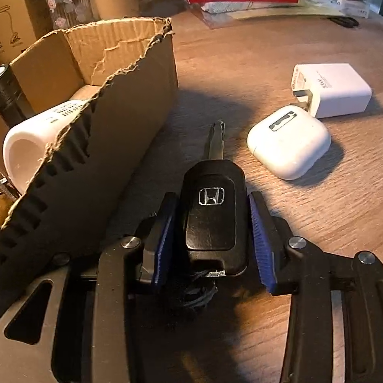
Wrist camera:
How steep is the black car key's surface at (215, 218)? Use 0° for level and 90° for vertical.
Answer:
2°
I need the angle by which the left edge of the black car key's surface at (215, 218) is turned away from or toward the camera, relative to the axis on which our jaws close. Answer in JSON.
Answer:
{"direction": "away", "degrees": 2}
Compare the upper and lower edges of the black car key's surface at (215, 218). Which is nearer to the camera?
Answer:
lower
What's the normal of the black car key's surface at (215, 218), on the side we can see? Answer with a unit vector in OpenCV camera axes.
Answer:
x=-0.10, y=-0.50, z=-0.86
